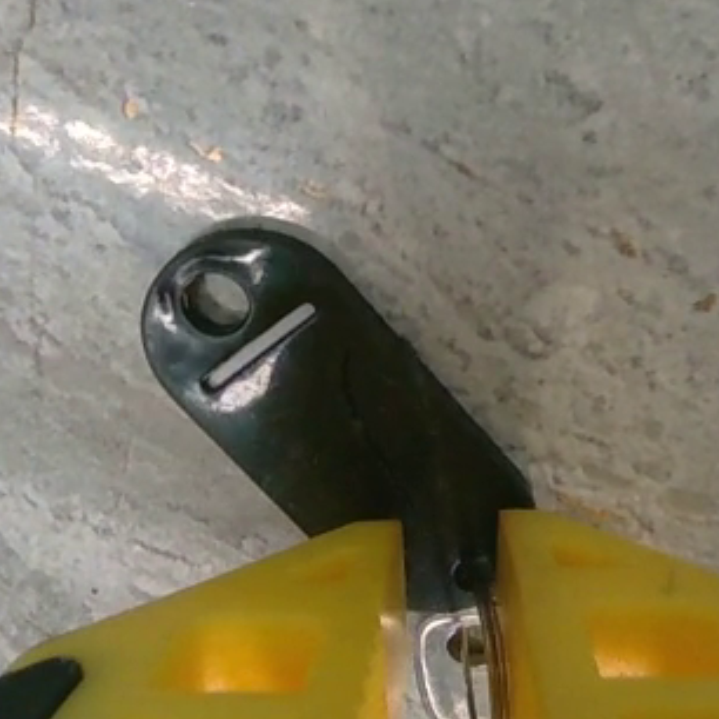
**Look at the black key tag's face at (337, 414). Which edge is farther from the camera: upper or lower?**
Lower.

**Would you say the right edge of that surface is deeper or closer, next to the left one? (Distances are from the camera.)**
Closer.

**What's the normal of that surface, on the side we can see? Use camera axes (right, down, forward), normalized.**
x=-0.15, y=0.44, z=-0.88

